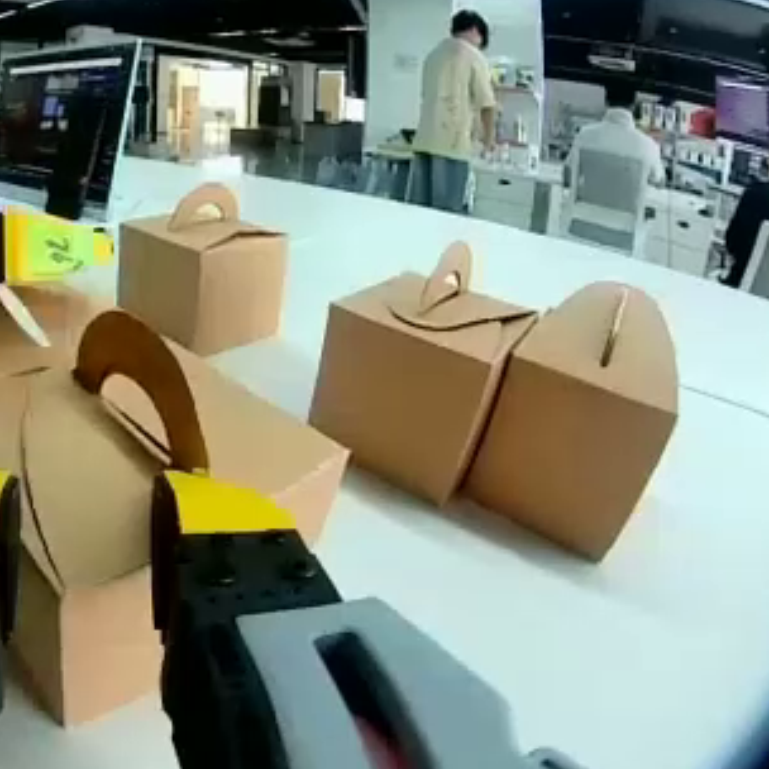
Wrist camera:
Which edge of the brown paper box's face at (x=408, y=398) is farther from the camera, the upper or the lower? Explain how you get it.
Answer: Normal (right, down, forward): x=-0.48, y=0.31, z=-0.82
Result: The lower edge.
